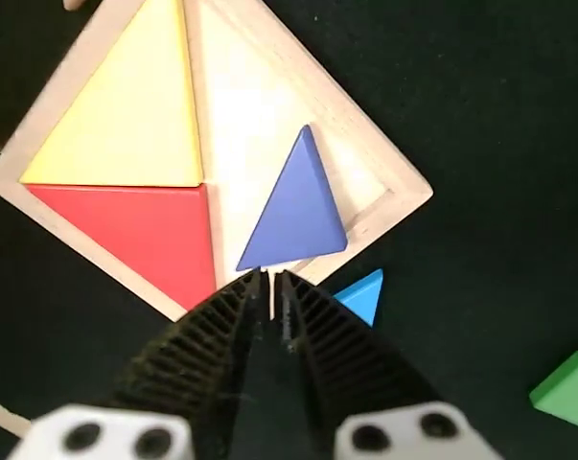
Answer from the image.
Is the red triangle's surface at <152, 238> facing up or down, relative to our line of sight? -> Down
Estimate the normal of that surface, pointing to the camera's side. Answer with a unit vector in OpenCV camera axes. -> x=-0.06, y=0.49, z=-0.87
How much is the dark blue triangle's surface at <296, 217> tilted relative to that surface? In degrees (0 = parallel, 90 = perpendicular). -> 3°
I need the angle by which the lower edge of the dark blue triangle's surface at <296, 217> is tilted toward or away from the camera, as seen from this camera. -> 28° away from the camera
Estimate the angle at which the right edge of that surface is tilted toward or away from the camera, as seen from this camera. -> 6° toward the camera
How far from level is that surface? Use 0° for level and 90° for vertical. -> 3°
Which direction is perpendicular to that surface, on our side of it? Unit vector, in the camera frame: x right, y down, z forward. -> x=-0.11, y=0.49, z=-0.87
